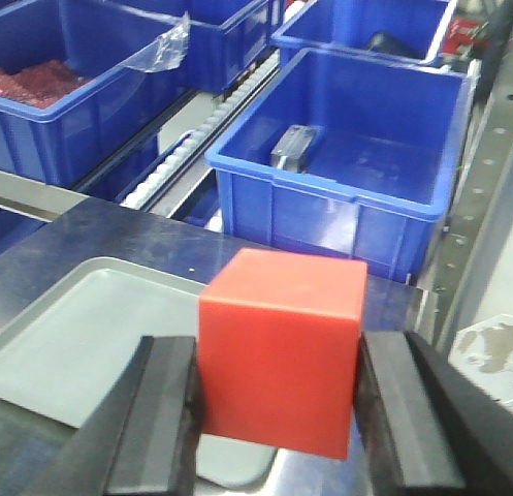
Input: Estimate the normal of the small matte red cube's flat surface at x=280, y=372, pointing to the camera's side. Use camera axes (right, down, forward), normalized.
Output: (-0.16, 0.30, -0.94)
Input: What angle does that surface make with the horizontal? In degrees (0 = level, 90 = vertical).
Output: 71 degrees
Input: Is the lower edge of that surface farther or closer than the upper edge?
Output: Farther
